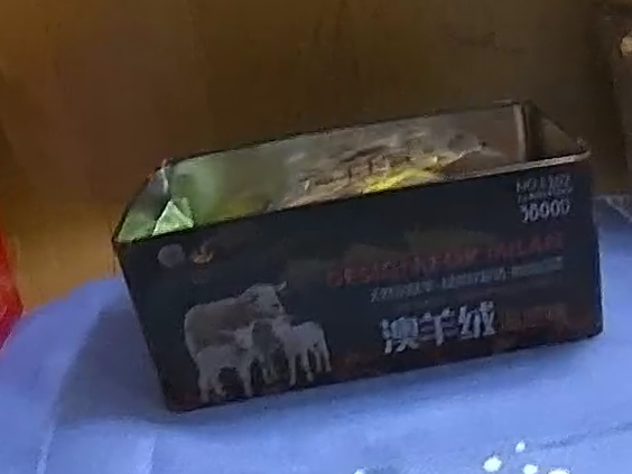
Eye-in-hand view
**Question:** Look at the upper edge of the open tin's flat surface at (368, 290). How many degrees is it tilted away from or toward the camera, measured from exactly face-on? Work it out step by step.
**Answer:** Normal (right, down, forward): [0.02, 0.34, -0.94]
Result: 24 degrees toward.

